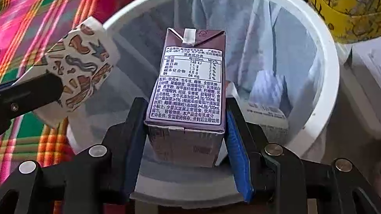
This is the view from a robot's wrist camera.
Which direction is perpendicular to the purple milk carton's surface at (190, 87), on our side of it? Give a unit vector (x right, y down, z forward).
[0.01, -0.52, -0.86]
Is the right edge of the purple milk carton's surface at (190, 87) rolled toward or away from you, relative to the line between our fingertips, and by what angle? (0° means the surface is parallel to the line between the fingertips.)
toward by 1°
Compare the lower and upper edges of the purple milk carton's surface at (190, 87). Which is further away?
upper
